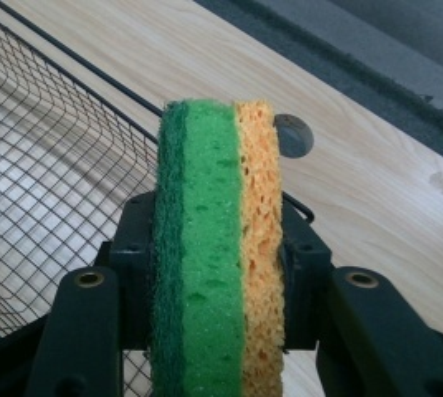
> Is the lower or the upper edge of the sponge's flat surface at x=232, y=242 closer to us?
Lower.
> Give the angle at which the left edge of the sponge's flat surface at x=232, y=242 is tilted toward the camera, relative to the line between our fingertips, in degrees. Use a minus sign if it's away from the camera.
8
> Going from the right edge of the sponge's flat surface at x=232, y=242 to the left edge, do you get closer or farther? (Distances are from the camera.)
Closer.
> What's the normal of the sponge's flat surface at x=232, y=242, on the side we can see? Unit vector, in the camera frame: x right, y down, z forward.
[0.27, -0.25, -0.93]
